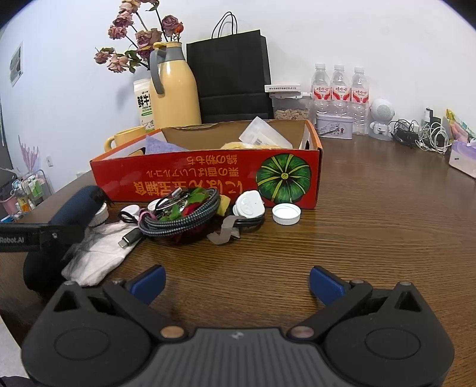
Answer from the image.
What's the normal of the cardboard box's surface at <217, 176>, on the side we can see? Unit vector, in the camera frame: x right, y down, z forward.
(-0.23, 0.49, -0.84)
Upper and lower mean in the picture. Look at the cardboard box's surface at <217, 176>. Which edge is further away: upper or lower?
the lower edge
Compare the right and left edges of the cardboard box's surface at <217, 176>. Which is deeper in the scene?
the left edge
